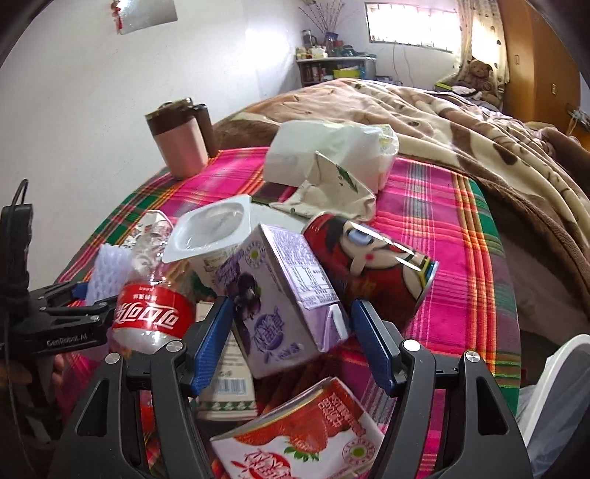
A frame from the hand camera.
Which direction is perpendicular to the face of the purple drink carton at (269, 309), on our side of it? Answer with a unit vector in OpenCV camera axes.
[-0.54, -0.11, -0.84]
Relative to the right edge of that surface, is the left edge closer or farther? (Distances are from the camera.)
Farther
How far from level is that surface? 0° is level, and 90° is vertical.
42°
